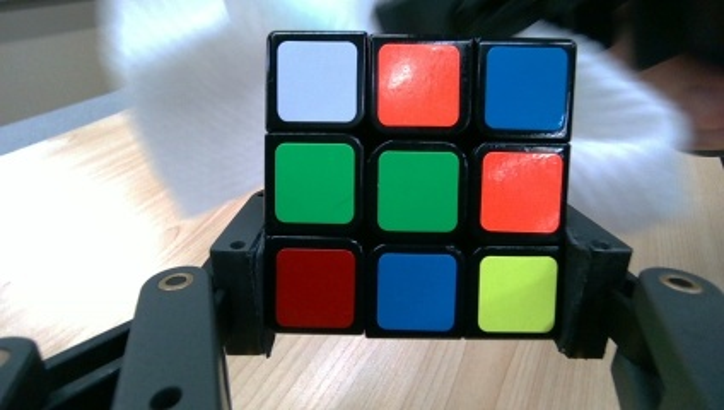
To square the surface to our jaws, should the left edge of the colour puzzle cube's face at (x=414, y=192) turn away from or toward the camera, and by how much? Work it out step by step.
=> Normal (right, down, forward): [-0.02, 0.12, -0.99]
Line between the fingertips: [1.00, 0.00, 0.00]
Result: Turn it 1 deg toward the camera
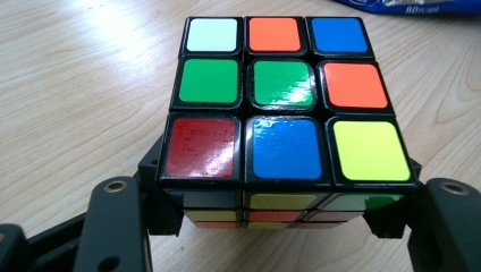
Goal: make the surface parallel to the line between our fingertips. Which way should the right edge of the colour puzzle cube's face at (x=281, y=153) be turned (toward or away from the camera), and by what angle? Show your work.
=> Normal (right, down, forward): [-0.02, -0.46, -0.89]
Line between the fingertips: [1.00, 0.00, 0.00]
Result: Turn it 1 deg away from the camera
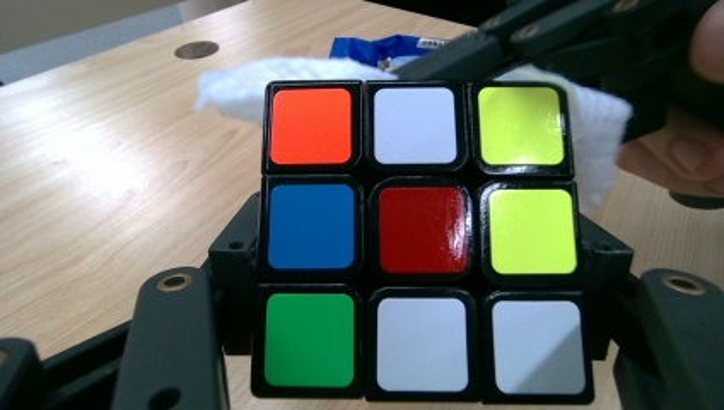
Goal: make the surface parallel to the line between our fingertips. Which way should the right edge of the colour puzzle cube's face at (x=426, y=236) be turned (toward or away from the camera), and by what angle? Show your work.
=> Normal (right, down, forward): [-0.06, -0.13, -0.99]
Line between the fingertips: [1.00, 0.00, 0.00]
Result: Turn it 4 deg away from the camera
